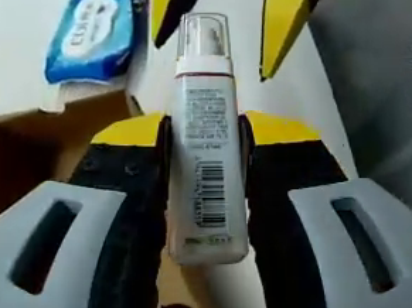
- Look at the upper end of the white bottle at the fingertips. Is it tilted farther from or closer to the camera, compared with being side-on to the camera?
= farther from the camera
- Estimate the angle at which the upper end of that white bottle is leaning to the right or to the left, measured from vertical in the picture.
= 2 deg to the left
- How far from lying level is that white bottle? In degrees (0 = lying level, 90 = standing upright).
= 3 deg
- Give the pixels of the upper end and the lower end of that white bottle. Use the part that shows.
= [201, 14] and [210, 264]
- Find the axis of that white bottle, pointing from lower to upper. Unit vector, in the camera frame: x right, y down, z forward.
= (-0.03, -0.95, 0.32)
